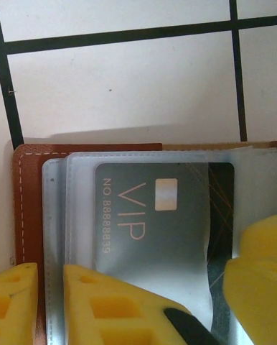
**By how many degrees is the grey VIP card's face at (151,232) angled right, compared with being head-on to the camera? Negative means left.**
33

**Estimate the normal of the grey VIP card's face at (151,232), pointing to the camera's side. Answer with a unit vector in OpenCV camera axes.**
[0.50, 0.06, -0.86]

